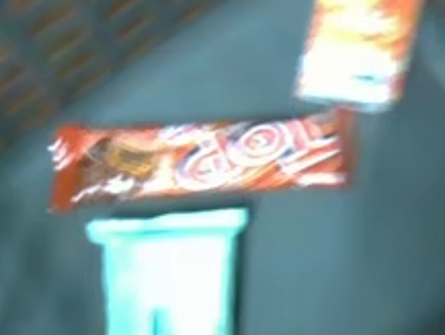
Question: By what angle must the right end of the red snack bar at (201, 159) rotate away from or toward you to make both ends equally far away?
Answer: Turn it 3 degrees away from me

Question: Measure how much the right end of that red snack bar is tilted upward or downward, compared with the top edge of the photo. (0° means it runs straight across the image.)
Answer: 4 degrees up

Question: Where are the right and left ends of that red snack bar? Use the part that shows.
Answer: (353, 149) and (45, 170)

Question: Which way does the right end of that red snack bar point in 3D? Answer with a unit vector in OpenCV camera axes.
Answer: x=1.00, y=-0.07, z=-0.03

